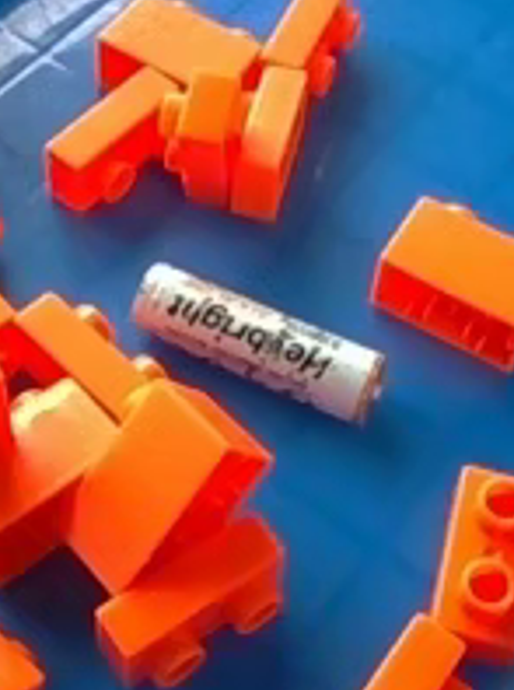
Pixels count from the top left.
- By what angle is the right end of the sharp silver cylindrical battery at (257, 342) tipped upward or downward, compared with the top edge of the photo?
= 24° down
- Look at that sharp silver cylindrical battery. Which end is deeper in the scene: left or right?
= left
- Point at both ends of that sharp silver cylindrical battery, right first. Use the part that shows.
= (375, 394) and (139, 290)
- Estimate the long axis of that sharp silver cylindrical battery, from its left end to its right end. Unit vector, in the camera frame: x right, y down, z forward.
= x=0.89, y=0.40, z=-0.21
